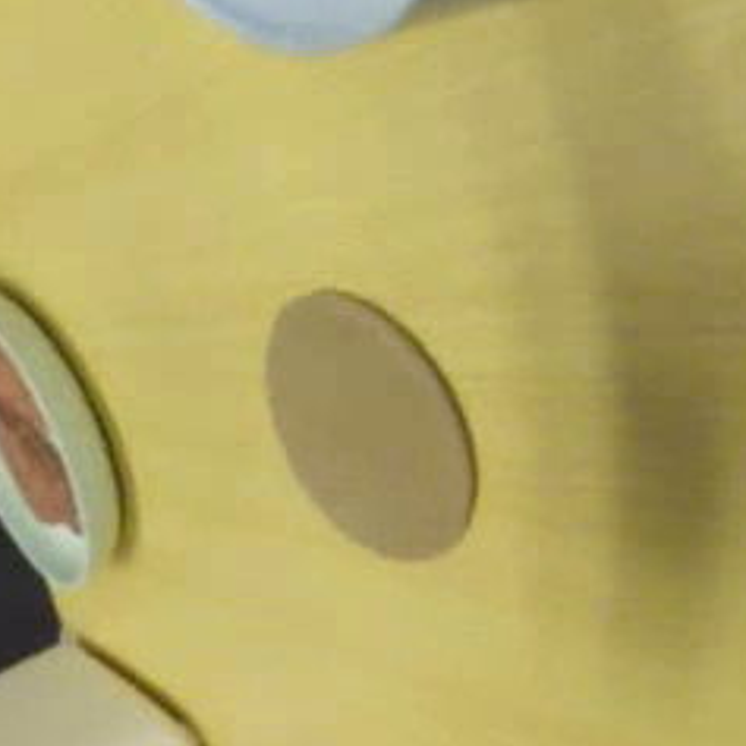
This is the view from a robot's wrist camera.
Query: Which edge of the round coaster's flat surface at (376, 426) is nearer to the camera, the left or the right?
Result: the right edge
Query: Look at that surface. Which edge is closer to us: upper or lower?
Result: the upper edge
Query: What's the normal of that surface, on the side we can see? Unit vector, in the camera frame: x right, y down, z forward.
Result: x=-0.72, y=0.37, z=-0.58
